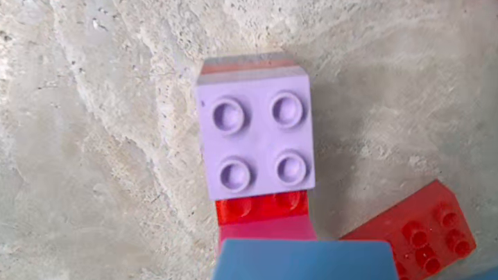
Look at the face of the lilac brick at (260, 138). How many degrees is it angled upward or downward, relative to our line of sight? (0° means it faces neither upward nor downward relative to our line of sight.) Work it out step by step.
Normal (right, down, forward): (-0.01, 0.26, -0.97)
Result: 15 degrees downward

